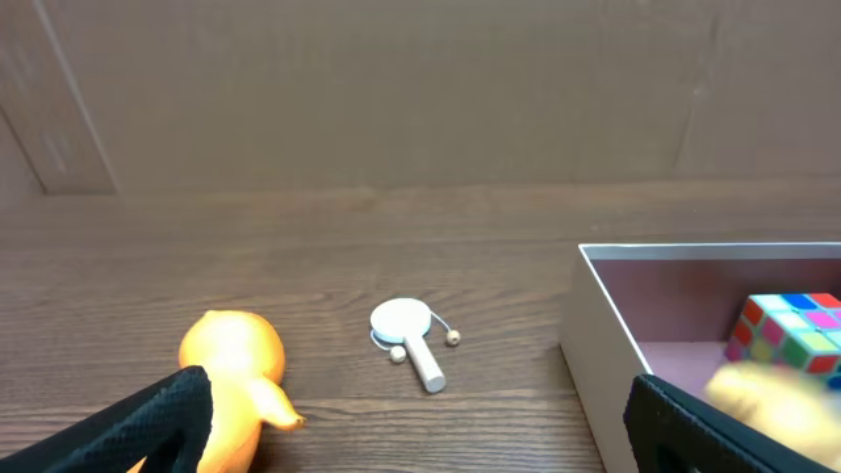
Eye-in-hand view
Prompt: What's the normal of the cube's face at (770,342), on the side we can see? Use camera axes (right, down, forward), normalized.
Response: x=-1.00, y=0.02, z=-0.02

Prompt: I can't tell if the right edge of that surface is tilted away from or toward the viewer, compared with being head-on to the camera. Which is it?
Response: Toward.

